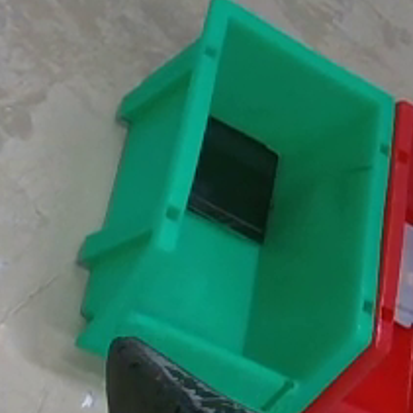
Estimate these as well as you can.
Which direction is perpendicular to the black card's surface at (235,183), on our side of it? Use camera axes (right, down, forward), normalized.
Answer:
[0.60, -0.24, -0.76]
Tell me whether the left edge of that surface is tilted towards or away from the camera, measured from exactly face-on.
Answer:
Towards.
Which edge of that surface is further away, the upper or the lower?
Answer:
Upper.
